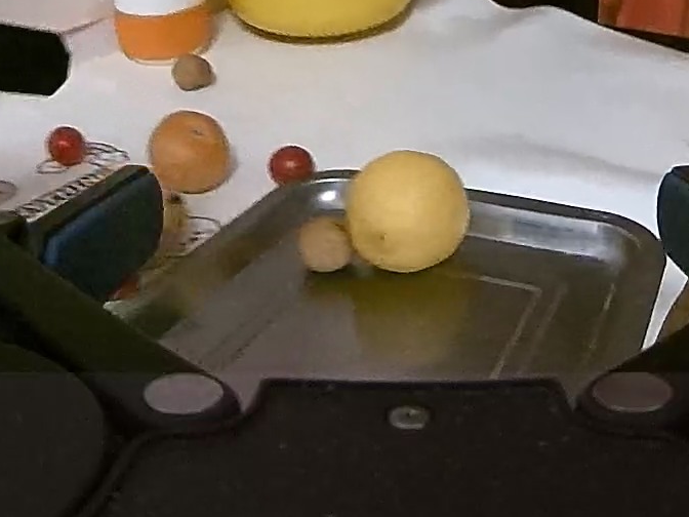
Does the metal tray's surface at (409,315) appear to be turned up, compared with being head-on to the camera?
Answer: yes
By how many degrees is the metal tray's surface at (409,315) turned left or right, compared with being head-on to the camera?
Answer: 3° left
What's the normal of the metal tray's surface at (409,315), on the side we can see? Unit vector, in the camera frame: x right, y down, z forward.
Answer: (-0.08, -0.80, -0.59)
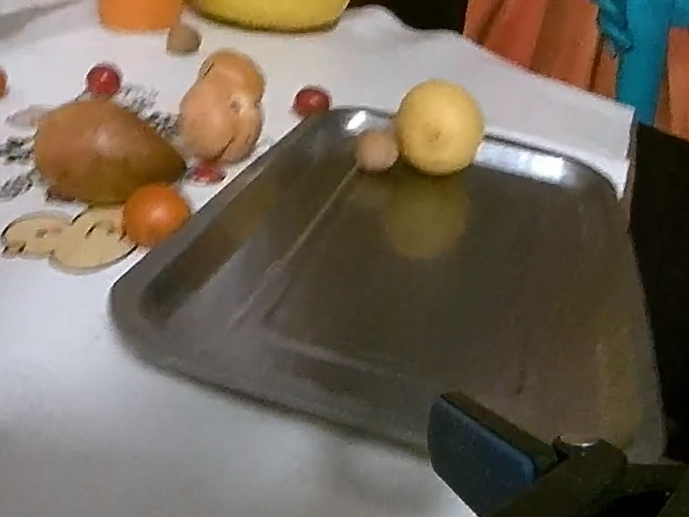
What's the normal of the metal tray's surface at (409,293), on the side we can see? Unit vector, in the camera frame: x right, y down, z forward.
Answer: (0.14, -0.85, -0.50)
